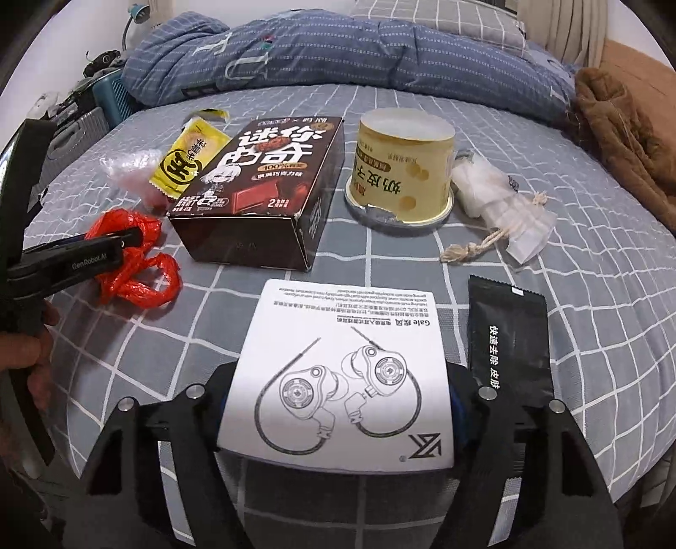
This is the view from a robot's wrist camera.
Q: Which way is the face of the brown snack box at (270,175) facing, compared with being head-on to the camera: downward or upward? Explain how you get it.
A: Normal (right, down, forward): [-0.03, -0.59, -0.81]
Result: Upward.
